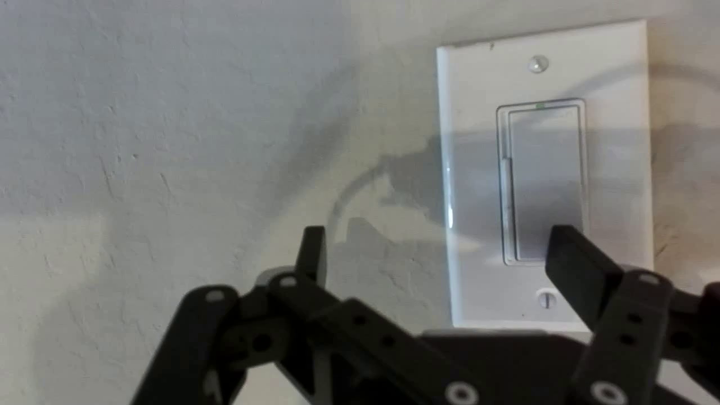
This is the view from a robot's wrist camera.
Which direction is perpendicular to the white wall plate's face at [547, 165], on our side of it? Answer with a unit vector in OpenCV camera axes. [-0.26, 0.04, -0.96]
